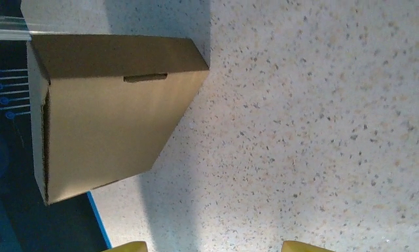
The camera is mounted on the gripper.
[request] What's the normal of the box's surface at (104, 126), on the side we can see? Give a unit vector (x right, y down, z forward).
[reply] [0.55, 0.76, -0.35]
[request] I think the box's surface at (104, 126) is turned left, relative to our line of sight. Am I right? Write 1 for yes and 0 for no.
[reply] 0
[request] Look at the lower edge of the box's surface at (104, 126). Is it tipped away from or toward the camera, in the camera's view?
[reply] away
